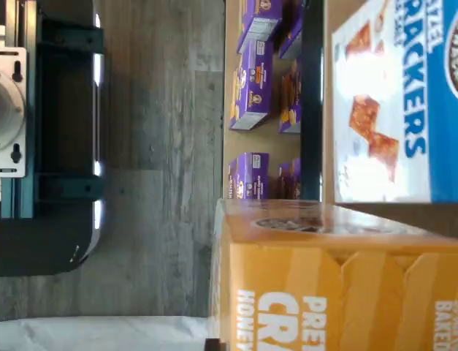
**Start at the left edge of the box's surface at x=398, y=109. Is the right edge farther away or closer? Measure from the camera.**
closer

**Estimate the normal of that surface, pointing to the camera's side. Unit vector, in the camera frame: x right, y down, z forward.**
x=-0.99, y=0.00, z=-0.16

